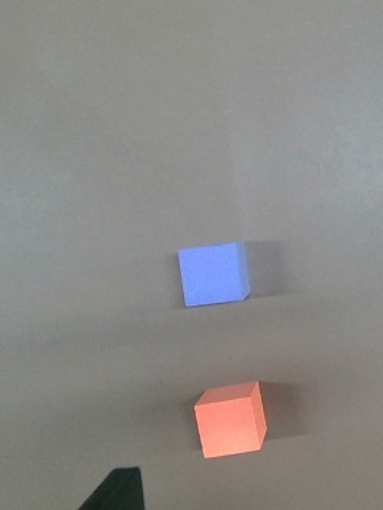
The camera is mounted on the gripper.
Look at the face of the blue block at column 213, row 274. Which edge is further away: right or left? left
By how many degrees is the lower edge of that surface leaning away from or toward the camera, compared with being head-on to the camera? away by 9 degrees
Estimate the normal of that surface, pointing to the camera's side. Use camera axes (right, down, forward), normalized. x=-0.26, y=0.12, z=-0.96
